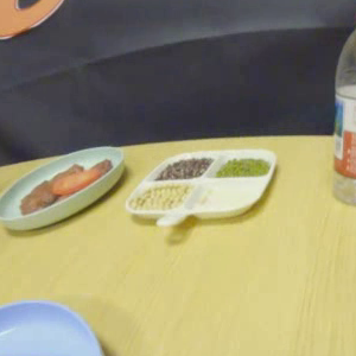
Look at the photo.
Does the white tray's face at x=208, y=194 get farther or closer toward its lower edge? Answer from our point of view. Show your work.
Normal (right, down, forward): (-0.20, -0.89, -0.40)
Result: Closer.
